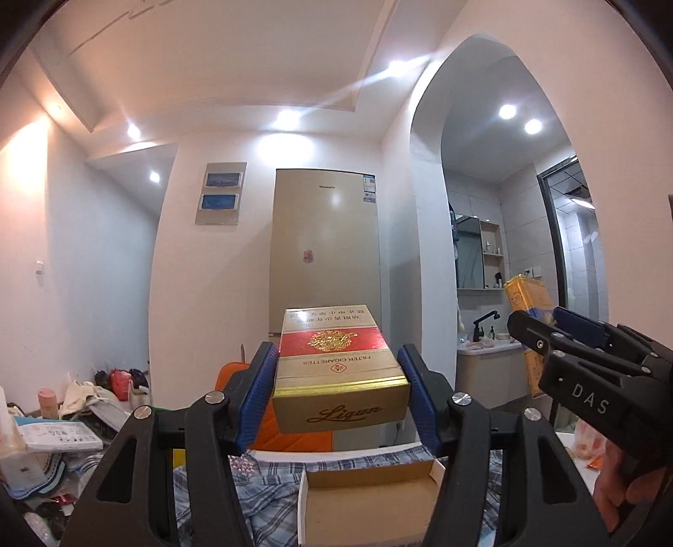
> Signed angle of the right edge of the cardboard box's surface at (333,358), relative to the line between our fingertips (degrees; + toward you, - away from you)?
2
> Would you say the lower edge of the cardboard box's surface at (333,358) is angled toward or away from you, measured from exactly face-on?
toward me
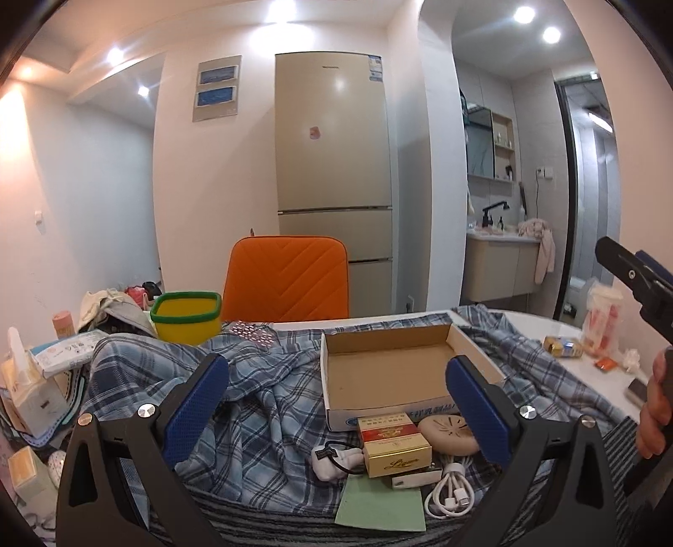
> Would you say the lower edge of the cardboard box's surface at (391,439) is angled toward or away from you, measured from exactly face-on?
toward me
